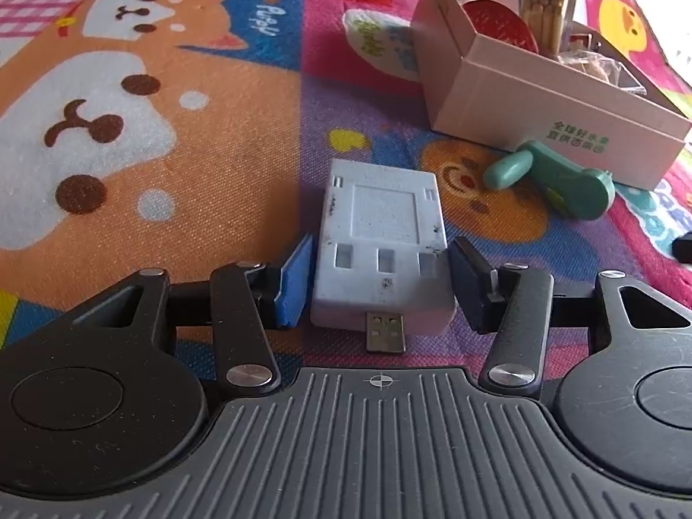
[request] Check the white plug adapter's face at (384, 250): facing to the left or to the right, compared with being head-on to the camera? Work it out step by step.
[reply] Normal (right, down, forward): (0.08, -0.64, -0.76)
Result: To the right.
